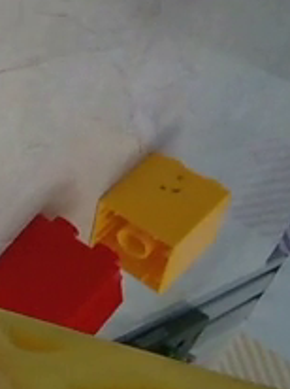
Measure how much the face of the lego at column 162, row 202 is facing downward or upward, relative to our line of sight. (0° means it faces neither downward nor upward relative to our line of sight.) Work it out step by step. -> Normal (right, down, forward): [0.24, -0.61, -0.76]
Result: 38 degrees up
